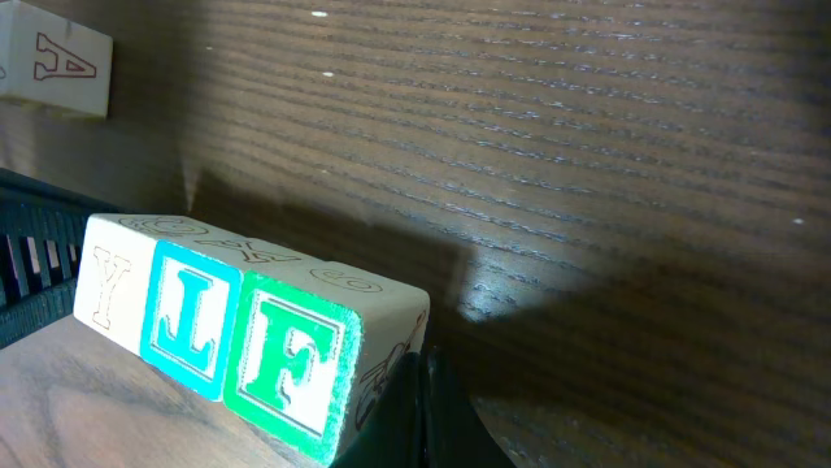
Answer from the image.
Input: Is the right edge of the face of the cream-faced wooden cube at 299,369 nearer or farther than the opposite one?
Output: nearer
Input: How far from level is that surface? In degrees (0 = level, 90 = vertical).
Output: 4 degrees
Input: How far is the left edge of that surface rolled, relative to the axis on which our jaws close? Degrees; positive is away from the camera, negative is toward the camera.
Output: 23
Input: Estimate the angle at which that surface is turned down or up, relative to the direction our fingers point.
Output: 27 degrees up
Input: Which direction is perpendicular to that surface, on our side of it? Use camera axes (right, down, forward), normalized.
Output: [-0.38, -0.04, -0.92]
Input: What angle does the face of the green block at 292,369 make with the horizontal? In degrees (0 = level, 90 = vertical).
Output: 3 degrees
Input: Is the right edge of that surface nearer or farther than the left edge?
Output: nearer
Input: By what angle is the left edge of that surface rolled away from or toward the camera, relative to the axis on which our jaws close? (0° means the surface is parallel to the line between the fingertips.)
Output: 23 degrees away from the camera
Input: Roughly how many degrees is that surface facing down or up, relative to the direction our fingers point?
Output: 27 degrees up
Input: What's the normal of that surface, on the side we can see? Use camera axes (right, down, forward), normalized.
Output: [-0.39, -0.04, -0.92]
